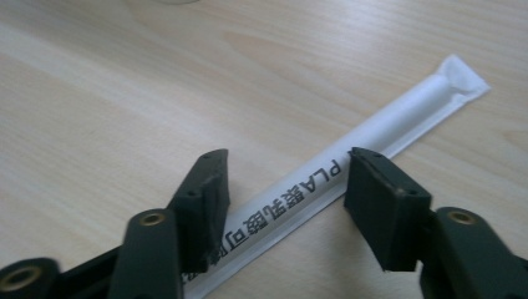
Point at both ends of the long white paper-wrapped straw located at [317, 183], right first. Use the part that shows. [466, 65] and [182, 290]
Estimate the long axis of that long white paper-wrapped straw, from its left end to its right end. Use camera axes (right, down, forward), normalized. [0.79, -0.56, 0.23]
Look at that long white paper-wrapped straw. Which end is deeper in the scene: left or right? right
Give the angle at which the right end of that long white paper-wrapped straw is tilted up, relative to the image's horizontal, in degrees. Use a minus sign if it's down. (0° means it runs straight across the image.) 38
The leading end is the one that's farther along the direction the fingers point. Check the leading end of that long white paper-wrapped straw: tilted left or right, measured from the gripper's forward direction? right
